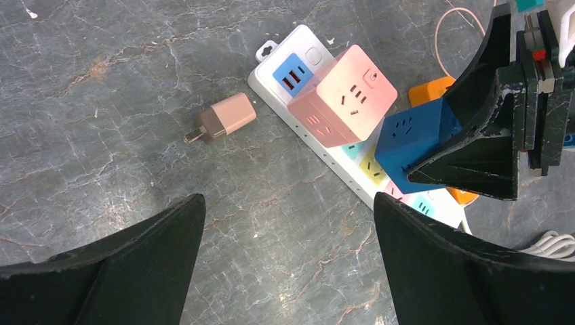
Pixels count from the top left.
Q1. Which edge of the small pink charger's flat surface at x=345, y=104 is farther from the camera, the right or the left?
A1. Right.

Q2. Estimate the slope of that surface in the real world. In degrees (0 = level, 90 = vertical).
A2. 1°.

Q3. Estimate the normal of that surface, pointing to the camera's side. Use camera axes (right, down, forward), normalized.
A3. x=0.38, y=-0.03, z=-0.93

